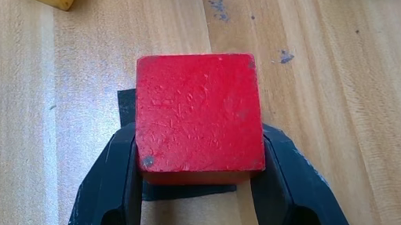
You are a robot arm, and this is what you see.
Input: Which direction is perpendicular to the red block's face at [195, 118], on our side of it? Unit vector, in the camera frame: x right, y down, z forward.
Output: (0.07, -0.31, -0.95)
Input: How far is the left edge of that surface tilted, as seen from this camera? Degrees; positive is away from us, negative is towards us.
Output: -3
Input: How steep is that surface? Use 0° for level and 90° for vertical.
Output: 2°
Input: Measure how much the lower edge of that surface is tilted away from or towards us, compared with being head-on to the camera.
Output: 17° towards
